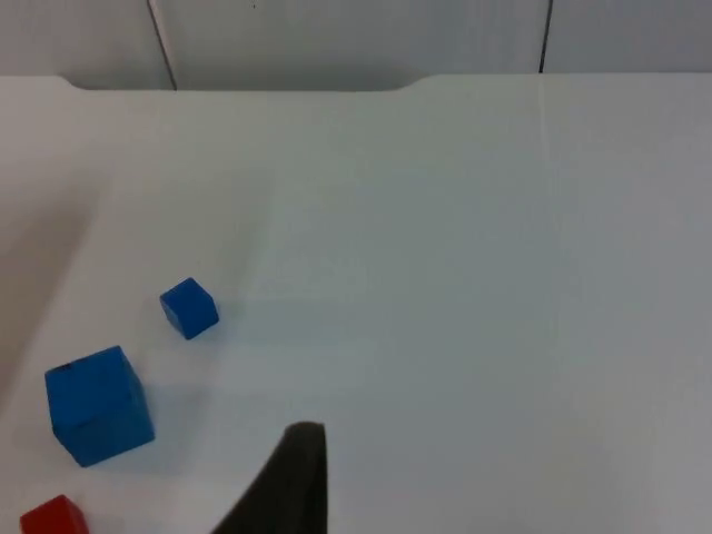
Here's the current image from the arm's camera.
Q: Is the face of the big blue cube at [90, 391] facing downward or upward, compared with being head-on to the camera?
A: Upward.
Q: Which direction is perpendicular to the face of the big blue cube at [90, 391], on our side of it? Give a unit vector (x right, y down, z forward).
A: (-0.06, -0.67, -0.74)
